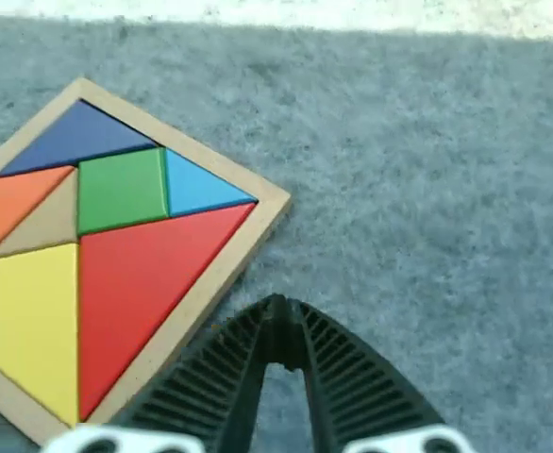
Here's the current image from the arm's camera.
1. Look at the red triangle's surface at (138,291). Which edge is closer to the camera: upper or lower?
Lower.
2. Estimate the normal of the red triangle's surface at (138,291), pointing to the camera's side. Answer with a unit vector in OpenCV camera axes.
[-0.04, -0.40, -0.92]
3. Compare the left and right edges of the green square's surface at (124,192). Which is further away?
Left.
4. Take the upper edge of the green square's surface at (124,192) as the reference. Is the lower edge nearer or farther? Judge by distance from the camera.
Nearer.
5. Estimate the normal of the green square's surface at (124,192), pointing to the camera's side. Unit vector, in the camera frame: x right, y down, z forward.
[-0.12, -0.45, -0.89]
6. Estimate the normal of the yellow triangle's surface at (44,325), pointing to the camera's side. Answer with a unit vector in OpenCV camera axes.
[-0.12, -0.43, -0.89]
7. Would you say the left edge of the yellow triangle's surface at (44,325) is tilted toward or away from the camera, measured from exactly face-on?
Away.
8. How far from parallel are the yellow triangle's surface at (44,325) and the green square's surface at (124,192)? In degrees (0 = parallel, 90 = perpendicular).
1°.
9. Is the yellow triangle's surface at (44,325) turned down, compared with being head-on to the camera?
Nope.
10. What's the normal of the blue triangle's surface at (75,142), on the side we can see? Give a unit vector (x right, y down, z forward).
[-0.10, -0.43, -0.90]
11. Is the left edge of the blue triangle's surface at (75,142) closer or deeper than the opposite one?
Deeper.
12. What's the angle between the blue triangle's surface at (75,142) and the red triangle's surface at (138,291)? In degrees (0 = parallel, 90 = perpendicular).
4°.
